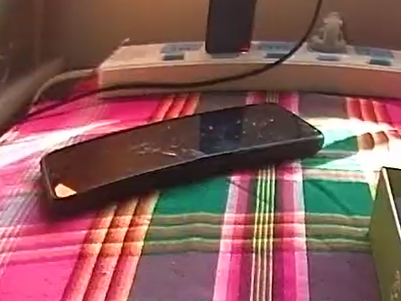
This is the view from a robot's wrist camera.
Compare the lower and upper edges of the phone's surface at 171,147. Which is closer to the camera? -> the lower edge
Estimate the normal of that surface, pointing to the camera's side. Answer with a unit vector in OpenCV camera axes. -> (-0.03, -0.91, -0.40)
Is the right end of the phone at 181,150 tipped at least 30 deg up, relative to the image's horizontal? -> no
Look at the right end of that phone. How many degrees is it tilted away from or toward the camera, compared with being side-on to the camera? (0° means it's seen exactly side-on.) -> 17 deg away from the camera
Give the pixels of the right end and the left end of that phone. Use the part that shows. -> 322,125 and 43,190
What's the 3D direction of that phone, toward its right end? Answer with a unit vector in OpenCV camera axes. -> (0.94, -0.16, 0.31)
